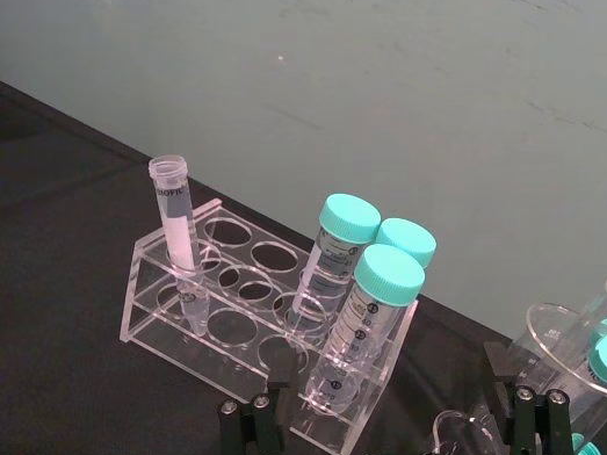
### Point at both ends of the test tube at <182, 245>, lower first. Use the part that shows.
<201, 335> and <164, 155>

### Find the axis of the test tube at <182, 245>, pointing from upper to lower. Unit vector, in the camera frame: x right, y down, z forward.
x=0.07, y=0.88, z=0.47

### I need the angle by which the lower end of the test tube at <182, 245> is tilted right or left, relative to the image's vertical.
12° right.

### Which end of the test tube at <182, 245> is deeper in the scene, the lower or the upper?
Lower.

